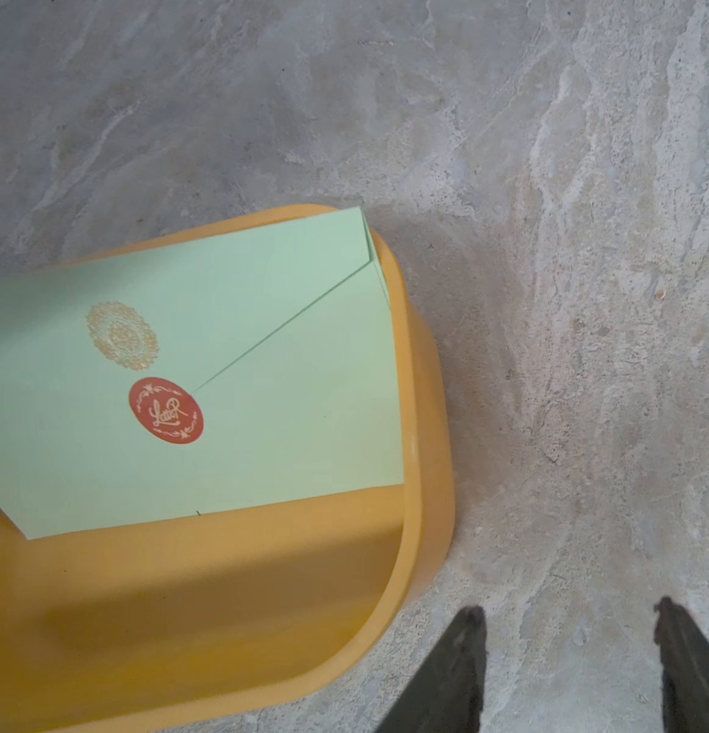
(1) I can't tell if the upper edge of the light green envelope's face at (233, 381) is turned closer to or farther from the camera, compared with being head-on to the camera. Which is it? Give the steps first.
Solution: Normal (right, down, forward): [-0.37, 0.43, -0.82]
Result: closer
